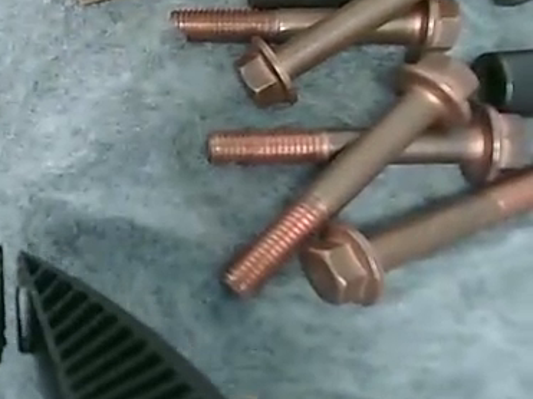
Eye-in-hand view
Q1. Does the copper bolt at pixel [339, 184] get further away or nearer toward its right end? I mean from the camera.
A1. Further away.

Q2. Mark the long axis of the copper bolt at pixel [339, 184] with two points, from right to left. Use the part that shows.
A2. [463, 64] and [229, 289]

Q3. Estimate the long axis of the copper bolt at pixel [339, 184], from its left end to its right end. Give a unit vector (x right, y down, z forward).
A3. [0.69, -0.69, 0.23]

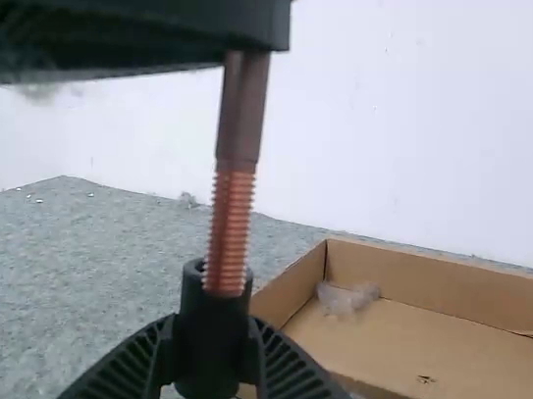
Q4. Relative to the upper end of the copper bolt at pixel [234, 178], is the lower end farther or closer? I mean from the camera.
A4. Farther.

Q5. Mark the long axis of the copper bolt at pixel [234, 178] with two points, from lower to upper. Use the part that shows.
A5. [219, 296] and [250, 51]

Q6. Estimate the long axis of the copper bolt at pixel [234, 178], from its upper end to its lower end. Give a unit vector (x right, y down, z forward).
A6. [-0.14, 0.96, 0.26]

